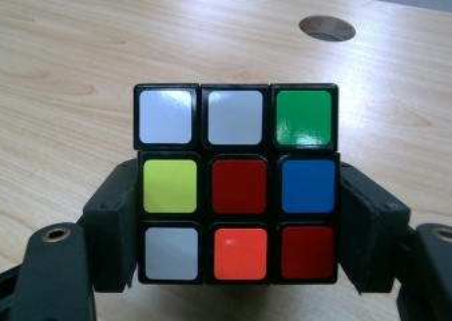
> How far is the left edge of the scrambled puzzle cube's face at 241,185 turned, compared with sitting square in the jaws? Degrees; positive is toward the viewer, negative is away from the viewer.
-3
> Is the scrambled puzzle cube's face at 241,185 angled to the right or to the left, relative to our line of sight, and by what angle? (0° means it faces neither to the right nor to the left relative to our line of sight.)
4° to the right.
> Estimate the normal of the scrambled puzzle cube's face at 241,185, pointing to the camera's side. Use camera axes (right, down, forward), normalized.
[0.01, 0.00, -1.00]
